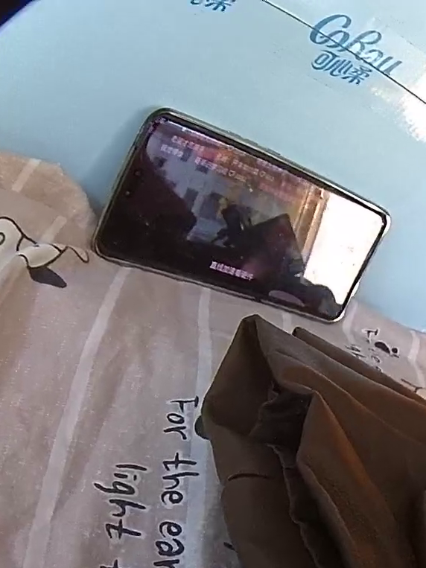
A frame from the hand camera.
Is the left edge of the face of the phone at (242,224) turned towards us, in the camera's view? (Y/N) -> Y
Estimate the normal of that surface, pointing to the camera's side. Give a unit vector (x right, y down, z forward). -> x=0.30, y=0.20, z=-0.93
